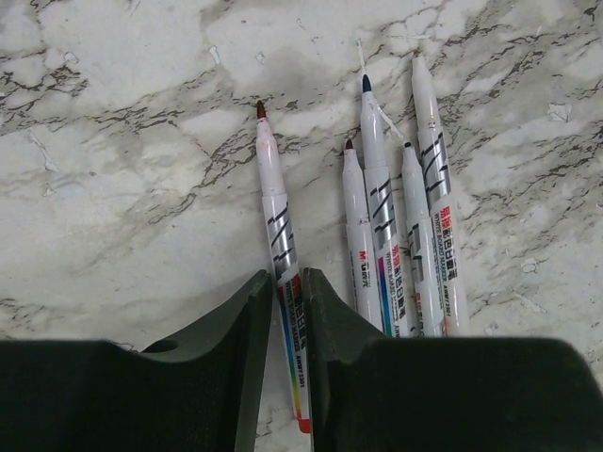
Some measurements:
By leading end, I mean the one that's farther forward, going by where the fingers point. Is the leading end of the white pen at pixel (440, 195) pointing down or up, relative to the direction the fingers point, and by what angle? up by 46 deg
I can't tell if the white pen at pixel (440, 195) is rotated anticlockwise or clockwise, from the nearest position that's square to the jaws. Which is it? anticlockwise
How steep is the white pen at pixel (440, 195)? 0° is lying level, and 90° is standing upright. 1 deg
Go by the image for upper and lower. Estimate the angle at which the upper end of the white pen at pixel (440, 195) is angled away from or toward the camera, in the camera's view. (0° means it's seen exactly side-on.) toward the camera by 5 deg
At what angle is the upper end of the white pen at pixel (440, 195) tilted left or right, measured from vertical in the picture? left by 9 deg
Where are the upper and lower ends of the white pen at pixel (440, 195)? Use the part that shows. (418, 52) and (460, 335)
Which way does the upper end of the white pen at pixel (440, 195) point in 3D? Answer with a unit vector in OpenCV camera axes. x=-0.19, y=-0.98, z=-0.10
